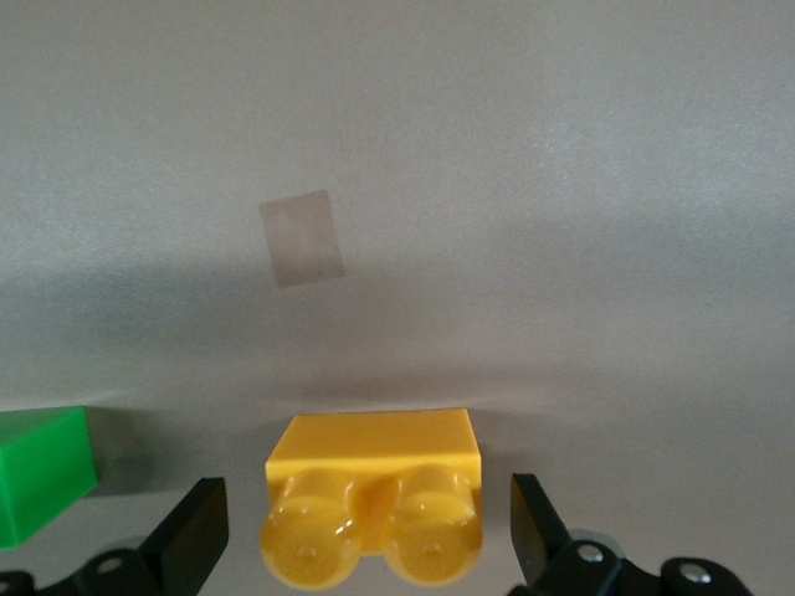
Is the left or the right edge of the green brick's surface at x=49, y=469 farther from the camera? right
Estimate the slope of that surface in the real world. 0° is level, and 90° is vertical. 89°
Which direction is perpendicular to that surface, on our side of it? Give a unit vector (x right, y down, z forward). (0.99, -0.13, -0.01)
